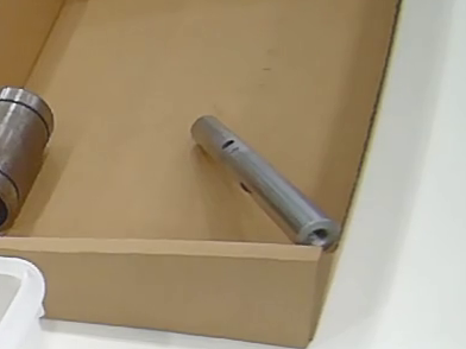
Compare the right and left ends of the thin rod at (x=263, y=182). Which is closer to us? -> The right end
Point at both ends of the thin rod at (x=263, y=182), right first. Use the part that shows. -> (x=330, y=249) and (x=196, y=120)
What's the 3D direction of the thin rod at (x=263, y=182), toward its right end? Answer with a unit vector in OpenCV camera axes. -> [0.34, 0.38, -0.86]
